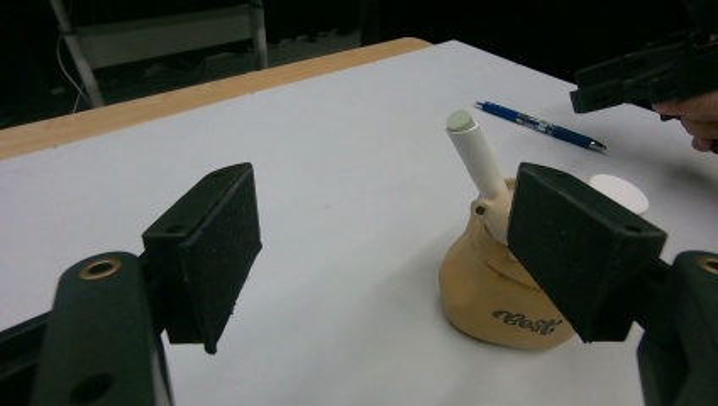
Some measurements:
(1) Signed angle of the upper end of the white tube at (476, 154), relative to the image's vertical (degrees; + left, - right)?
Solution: 28
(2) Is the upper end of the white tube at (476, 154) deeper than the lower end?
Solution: no
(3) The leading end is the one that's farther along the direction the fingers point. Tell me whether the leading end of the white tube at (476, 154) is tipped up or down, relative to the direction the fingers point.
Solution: down
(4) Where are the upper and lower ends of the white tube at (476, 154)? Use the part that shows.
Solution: (453, 112) and (498, 196)
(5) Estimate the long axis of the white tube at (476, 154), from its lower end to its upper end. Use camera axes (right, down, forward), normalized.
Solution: [-0.55, -0.60, -0.59]
